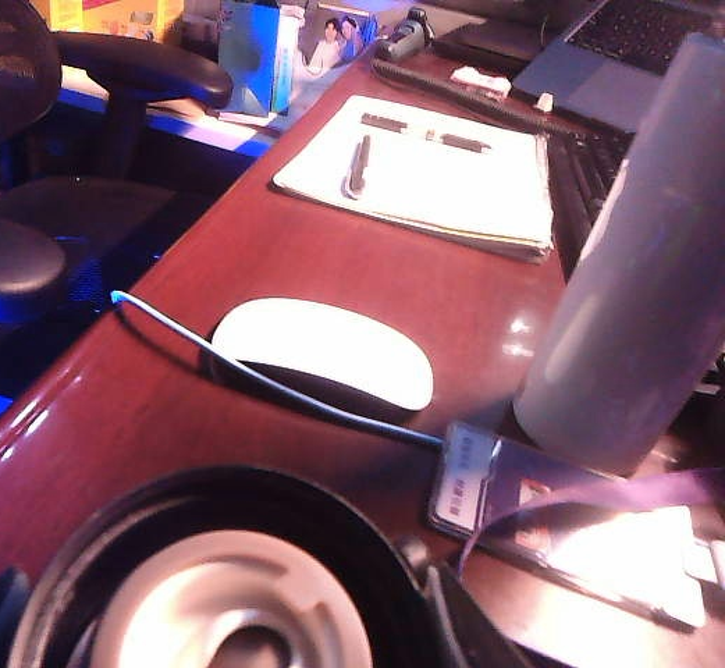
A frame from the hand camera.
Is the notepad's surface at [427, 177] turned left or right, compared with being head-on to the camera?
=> right
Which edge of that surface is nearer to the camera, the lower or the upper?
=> the lower edge
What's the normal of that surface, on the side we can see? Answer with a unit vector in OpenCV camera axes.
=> [0.20, -0.80, -0.57]
